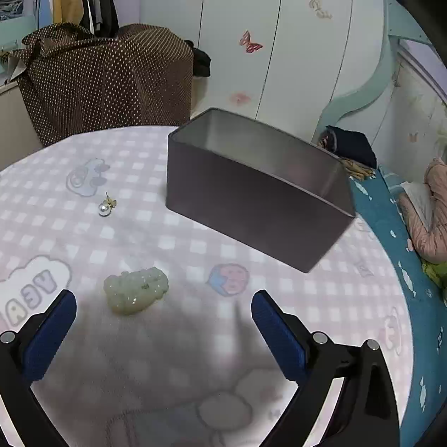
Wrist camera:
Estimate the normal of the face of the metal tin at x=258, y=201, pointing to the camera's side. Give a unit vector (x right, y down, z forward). [-0.35, 0.63, -0.69]
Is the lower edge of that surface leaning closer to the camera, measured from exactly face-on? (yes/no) No
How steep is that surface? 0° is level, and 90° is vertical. 89°
